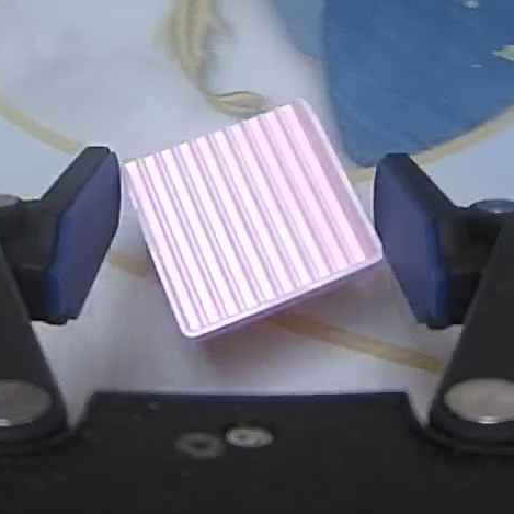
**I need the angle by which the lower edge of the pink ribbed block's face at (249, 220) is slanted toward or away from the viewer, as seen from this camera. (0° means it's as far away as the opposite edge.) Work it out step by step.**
Normal (right, down, forward): x=-0.05, y=-0.29, z=-0.95
Result: 20 degrees toward

